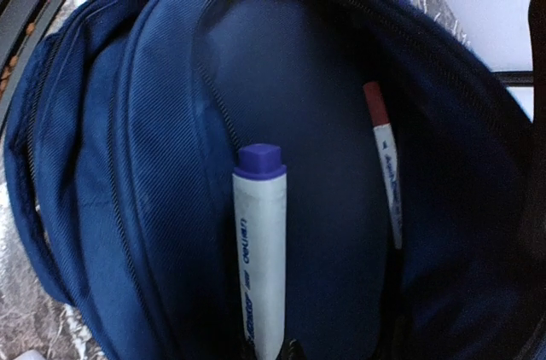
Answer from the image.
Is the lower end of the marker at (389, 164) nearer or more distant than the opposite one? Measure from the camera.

more distant

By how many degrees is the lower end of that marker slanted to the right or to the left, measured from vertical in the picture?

10° to the right

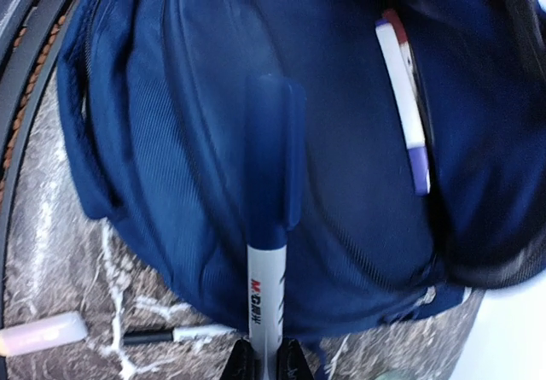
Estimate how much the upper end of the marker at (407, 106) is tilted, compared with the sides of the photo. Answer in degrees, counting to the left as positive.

15

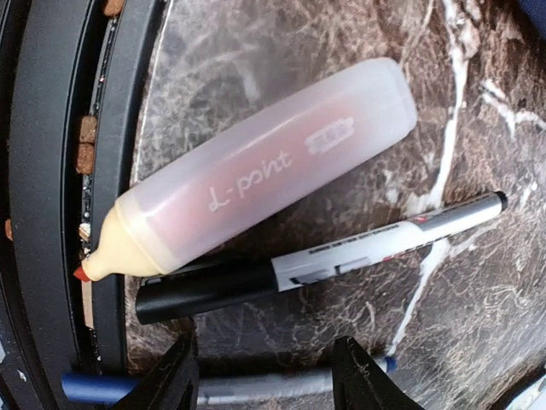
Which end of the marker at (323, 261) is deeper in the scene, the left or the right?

the right end

